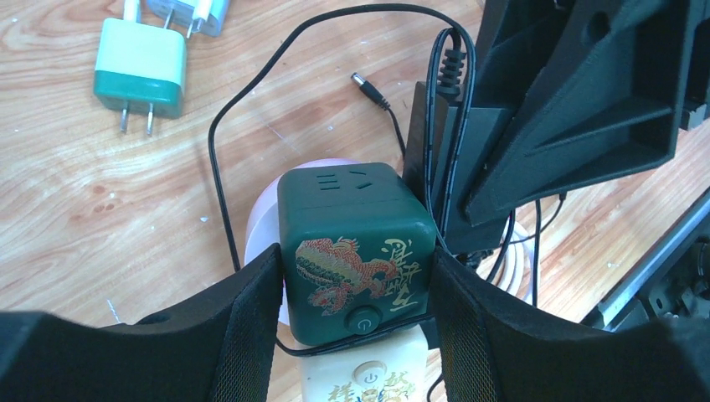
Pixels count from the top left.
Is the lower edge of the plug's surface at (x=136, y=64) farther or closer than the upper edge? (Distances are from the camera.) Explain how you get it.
Normal (right, down, forward): (0.33, -0.15, -0.93)
Result: closer

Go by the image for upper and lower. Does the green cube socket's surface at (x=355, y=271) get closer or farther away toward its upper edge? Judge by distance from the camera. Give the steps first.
Normal (right, down, forward): (0.18, 0.28, -0.94)
Result: closer

